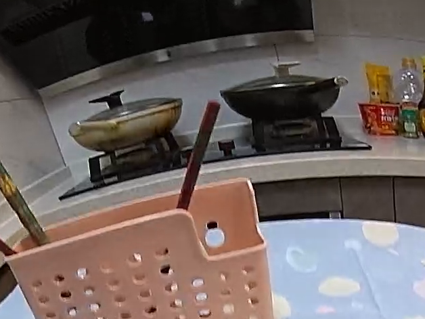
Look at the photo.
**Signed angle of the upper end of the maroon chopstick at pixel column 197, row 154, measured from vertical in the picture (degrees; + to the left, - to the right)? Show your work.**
Ends: upper column 215, row 100; lower column 181, row 209
Result: -17

